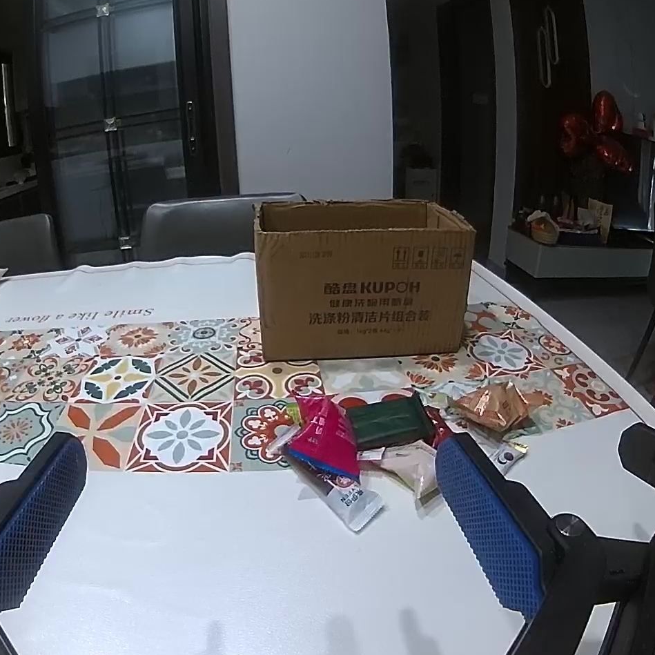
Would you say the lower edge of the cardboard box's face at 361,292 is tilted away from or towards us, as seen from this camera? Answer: Away.
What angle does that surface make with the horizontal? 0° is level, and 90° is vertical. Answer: 88°.
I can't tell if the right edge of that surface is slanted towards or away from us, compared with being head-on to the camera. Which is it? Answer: Away.
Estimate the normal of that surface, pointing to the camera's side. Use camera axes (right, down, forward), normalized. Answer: [0.10, 0.50, -0.86]
